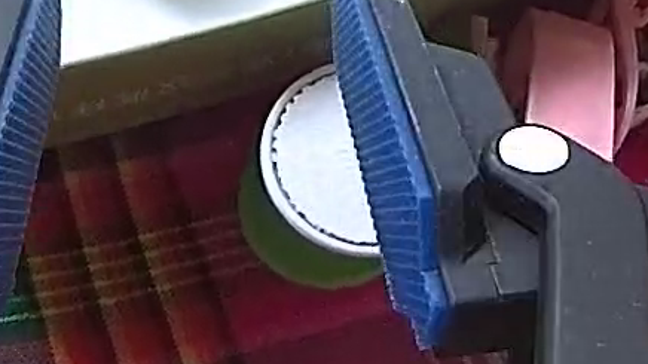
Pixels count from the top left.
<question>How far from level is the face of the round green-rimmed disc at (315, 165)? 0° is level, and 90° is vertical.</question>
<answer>2 degrees</answer>
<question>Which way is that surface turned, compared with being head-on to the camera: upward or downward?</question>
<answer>up</answer>
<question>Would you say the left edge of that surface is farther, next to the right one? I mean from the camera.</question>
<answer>no</answer>
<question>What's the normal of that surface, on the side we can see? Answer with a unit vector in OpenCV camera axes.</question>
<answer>(0.20, -0.31, -0.93)</answer>
